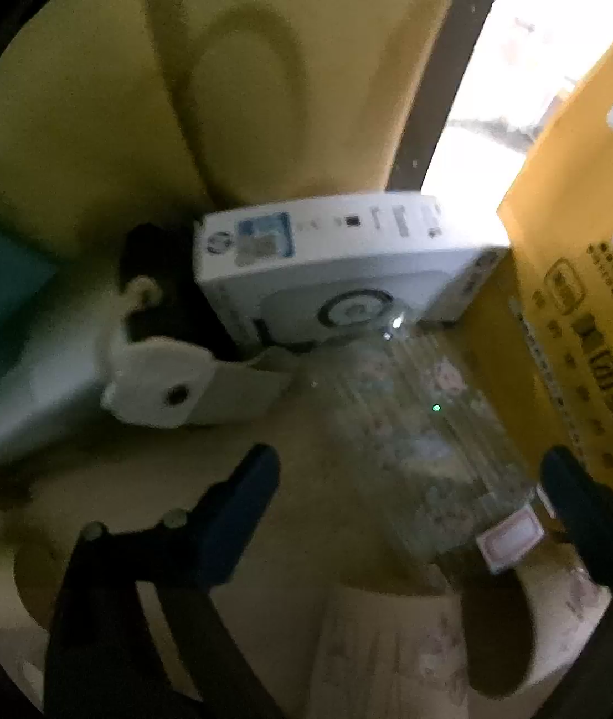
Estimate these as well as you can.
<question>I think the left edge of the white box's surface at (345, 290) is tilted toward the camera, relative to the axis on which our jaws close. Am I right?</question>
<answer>Yes.</answer>
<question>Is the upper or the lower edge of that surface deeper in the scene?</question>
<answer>The lower edge.</answer>
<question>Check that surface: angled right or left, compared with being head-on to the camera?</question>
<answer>Right.</answer>
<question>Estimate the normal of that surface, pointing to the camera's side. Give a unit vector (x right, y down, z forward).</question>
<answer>[0.21, 0.89, -0.40]</answer>
